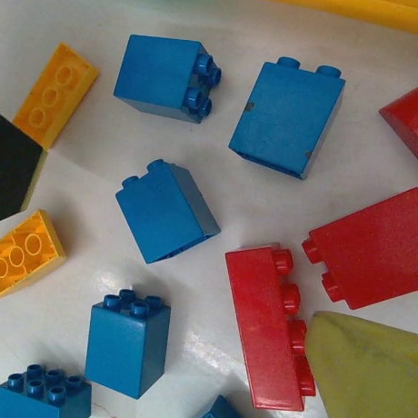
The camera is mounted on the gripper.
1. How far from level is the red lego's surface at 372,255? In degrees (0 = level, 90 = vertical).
0 deg
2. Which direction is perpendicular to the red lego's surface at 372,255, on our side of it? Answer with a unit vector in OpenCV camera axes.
[-0.27, -0.02, -0.96]
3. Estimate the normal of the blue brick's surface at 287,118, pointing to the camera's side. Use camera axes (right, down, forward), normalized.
[-0.26, -0.02, -0.97]
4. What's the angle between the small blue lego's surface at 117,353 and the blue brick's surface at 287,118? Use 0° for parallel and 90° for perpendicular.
0 deg
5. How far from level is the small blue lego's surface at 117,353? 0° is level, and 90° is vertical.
1 deg
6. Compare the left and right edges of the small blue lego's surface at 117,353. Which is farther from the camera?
the left edge
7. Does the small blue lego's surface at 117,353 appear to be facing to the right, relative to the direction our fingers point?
no
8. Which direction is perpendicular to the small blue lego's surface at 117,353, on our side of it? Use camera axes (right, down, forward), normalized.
[-0.26, -0.01, -0.97]
